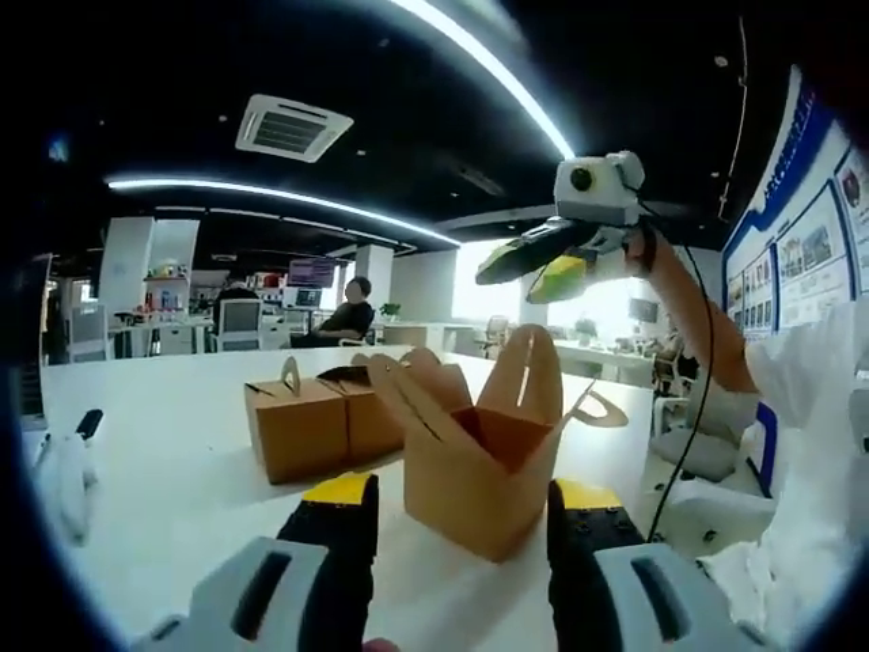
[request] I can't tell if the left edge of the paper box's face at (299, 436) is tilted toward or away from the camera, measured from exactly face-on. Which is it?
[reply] toward
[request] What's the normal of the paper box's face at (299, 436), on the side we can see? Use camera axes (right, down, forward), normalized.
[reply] [0.71, 0.06, -0.70]
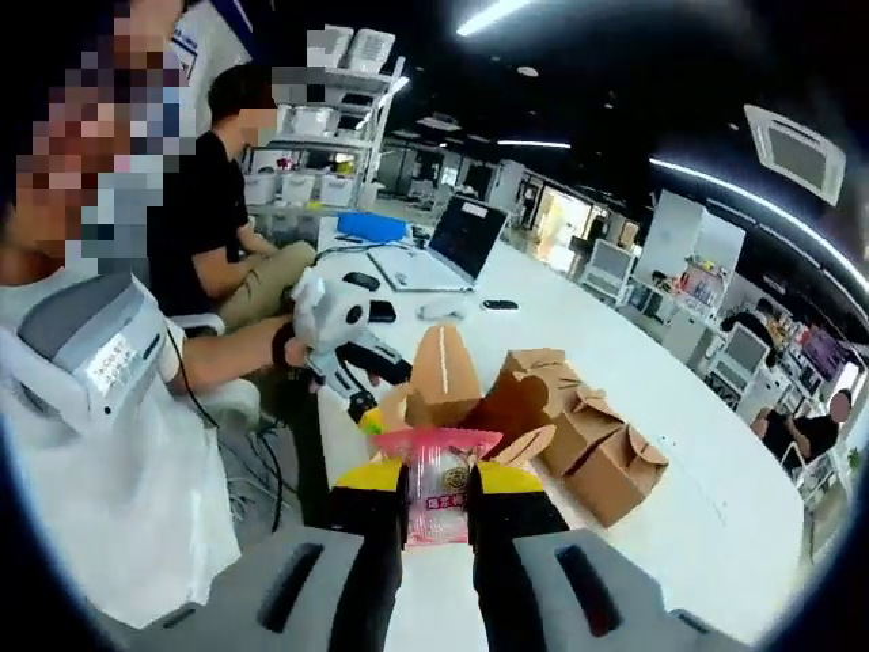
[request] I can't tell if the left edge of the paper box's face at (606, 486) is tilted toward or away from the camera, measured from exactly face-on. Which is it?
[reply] away
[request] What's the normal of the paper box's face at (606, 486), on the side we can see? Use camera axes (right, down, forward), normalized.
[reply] [-0.86, 0.06, -0.50]
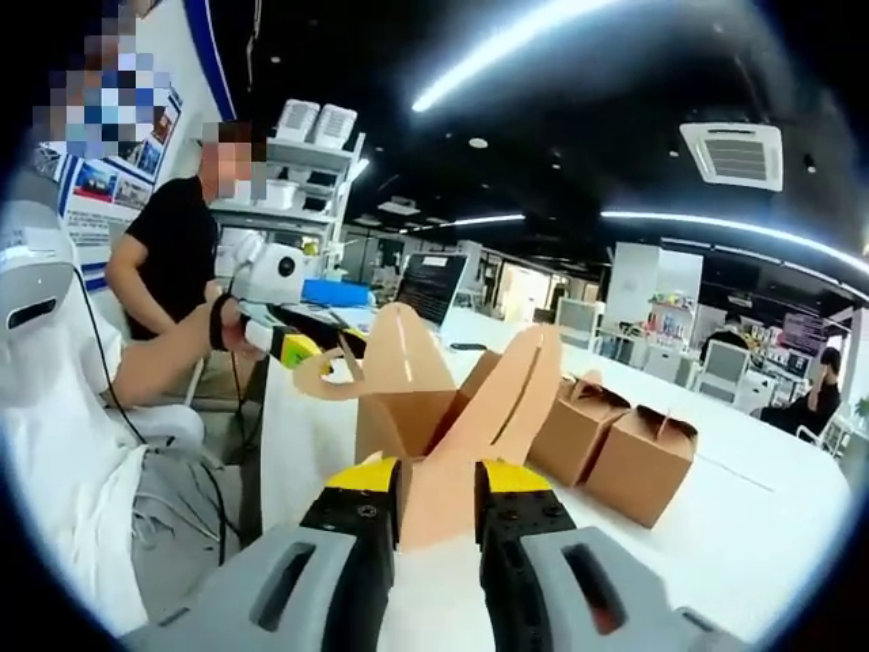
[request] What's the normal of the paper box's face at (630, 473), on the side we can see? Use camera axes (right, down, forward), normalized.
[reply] [-0.80, -0.04, -0.60]
